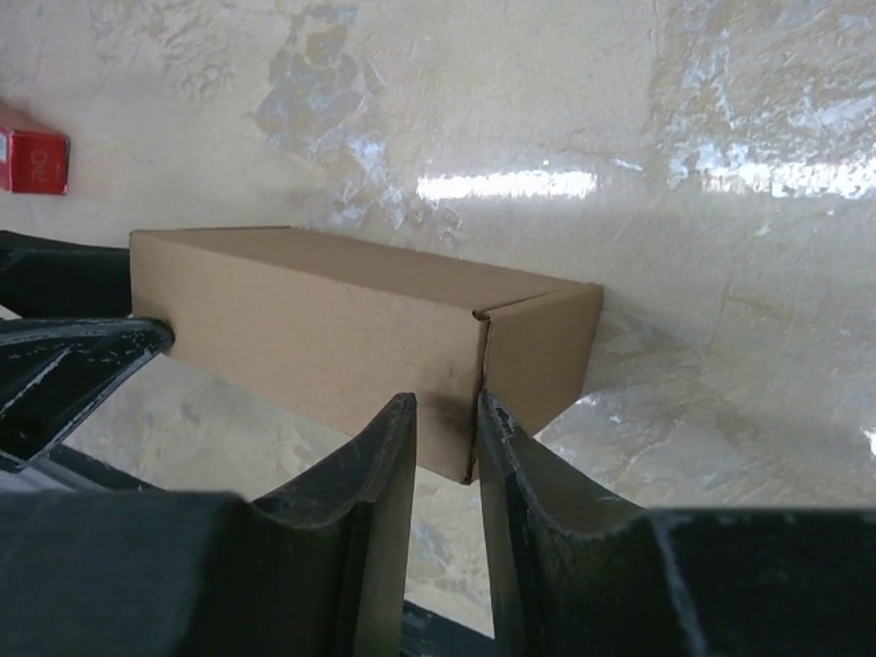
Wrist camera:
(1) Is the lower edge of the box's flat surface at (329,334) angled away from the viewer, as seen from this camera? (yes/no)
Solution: Yes.
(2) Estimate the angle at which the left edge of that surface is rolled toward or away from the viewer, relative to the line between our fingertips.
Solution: Away by 34 degrees.
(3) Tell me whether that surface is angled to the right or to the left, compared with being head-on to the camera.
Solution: Left.
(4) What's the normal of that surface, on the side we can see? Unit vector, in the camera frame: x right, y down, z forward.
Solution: (-0.58, 0.15, -0.80)
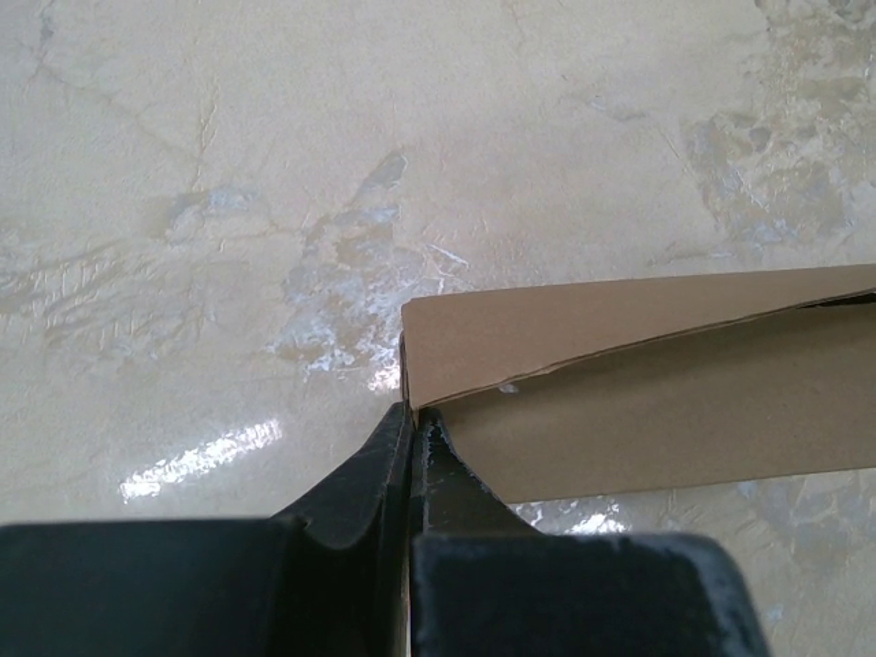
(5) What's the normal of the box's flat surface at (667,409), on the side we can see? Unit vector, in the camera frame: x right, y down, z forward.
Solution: (0.03, -0.26, -0.97)
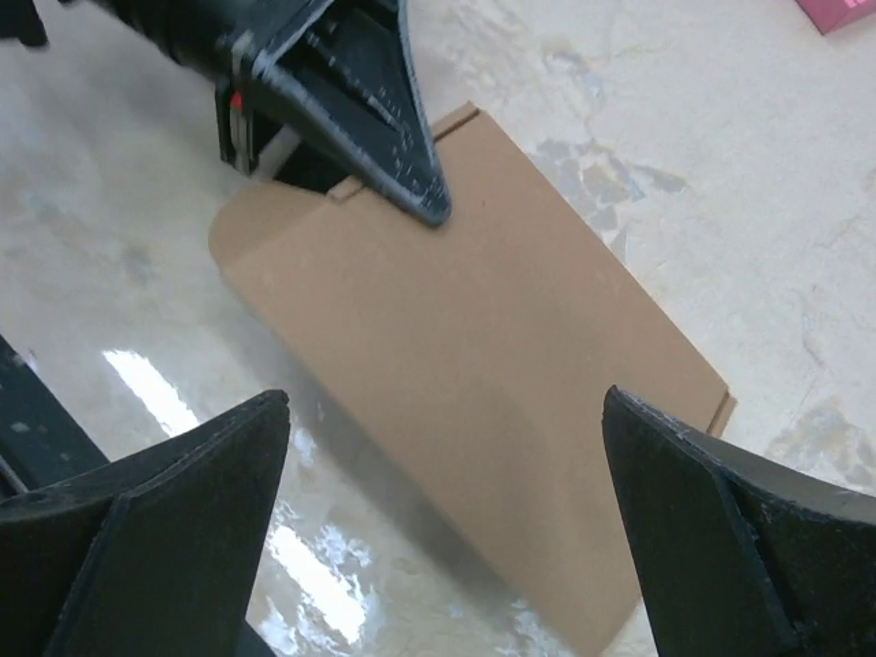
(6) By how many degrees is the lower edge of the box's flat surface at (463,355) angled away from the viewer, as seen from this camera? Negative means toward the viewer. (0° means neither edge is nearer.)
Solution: -9
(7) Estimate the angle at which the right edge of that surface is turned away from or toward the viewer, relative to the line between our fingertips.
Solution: Away by 20 degrees.
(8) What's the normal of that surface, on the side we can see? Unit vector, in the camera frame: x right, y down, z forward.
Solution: (0.32, -0.19, -0.93)
